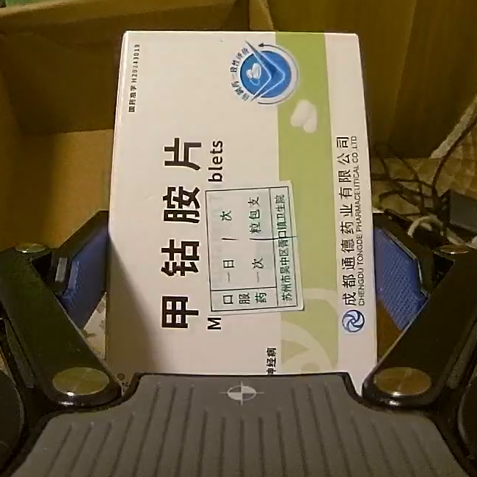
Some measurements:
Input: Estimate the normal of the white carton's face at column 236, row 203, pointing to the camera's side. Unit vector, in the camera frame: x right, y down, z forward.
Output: x=0.02, y=-0.12, z=-0.99
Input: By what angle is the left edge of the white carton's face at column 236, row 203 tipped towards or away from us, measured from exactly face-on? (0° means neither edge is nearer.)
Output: Towards us by 1°
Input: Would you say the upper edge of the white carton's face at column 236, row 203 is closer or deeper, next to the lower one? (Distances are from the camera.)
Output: Deeper
